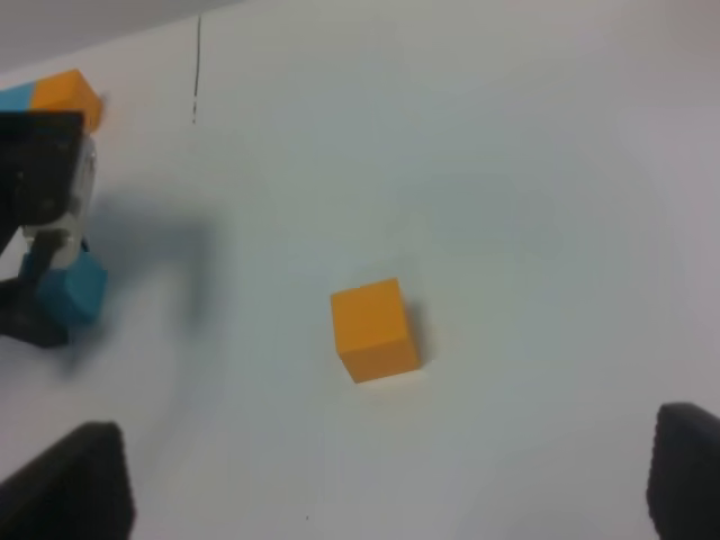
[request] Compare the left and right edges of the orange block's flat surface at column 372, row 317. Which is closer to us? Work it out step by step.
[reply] Normal (right, down, forward): (-0.23, -0.55, -0.80)
Result: right
